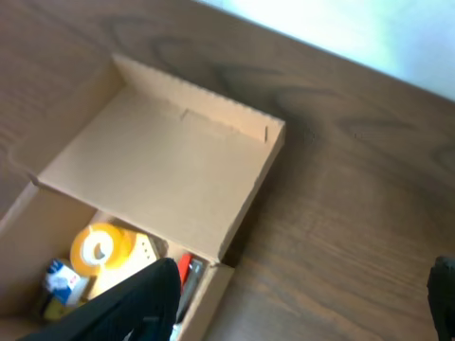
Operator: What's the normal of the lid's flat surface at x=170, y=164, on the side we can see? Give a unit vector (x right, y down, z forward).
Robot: (-0.14, -0.43, -0.89)
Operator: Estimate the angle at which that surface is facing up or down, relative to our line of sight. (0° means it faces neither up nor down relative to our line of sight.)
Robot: Up by 28°
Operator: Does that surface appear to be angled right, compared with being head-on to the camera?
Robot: Nope
